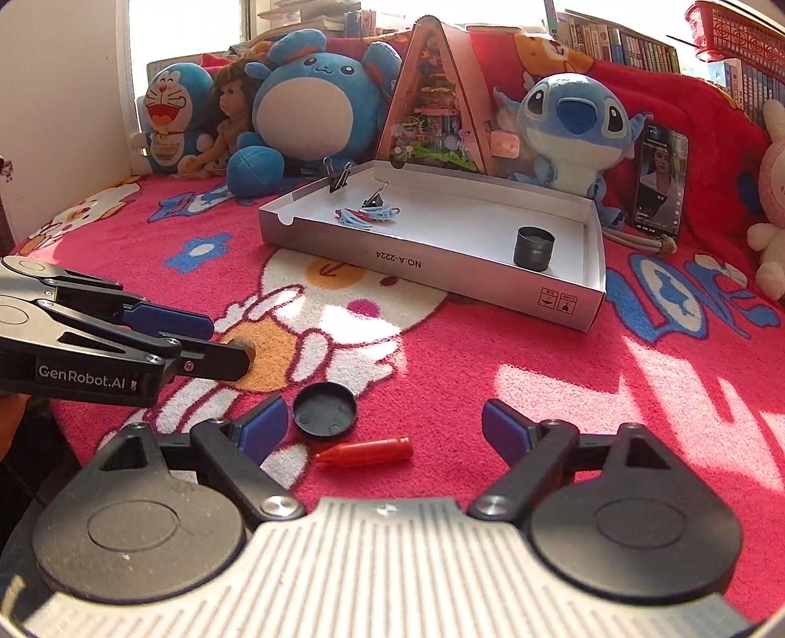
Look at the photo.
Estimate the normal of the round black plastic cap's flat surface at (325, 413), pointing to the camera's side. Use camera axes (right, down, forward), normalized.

(0.10, -0.76, -0.64)

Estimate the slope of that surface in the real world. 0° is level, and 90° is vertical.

5 degrees.

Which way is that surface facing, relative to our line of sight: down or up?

Up.

